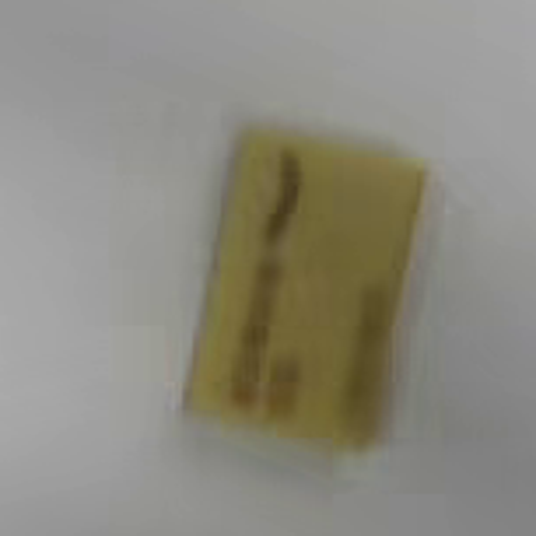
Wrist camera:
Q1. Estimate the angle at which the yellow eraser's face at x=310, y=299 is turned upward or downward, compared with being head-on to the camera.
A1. Upward by 4 deg

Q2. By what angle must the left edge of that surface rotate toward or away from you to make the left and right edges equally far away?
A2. Turn it away from me by 5 deg

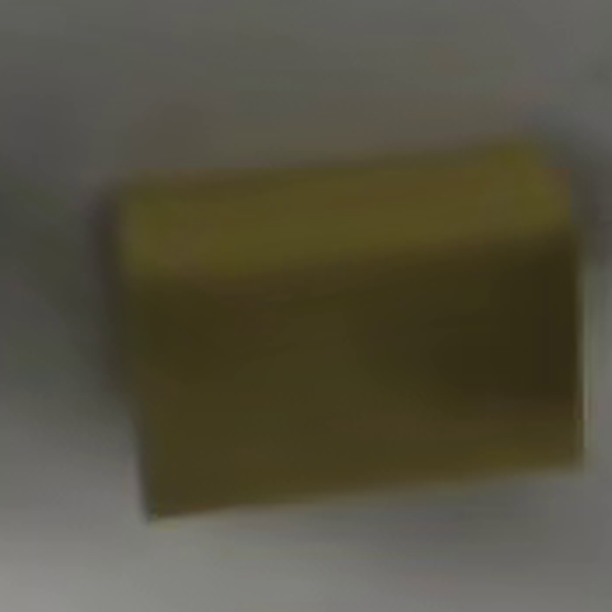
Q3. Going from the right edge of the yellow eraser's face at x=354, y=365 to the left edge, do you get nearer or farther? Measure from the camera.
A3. Nearer

